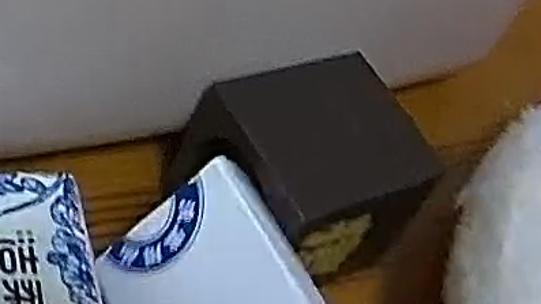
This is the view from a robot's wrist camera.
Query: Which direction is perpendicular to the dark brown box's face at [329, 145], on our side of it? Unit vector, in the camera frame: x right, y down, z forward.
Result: (0.40, -0.61, -0.68)
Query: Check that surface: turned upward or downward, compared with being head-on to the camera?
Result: up
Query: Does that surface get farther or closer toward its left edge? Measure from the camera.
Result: closer
